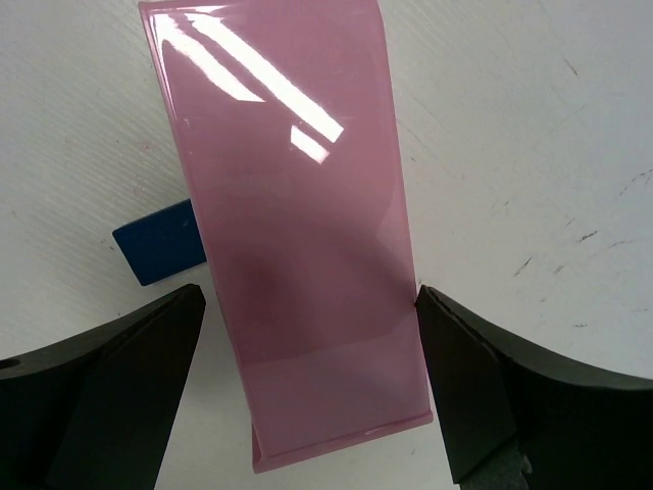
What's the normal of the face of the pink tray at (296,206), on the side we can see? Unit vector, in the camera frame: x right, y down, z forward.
[0.19, 0.24, -0.95]
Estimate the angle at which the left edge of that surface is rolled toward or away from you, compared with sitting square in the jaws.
11 deg toward me
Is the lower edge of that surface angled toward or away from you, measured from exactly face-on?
away from me
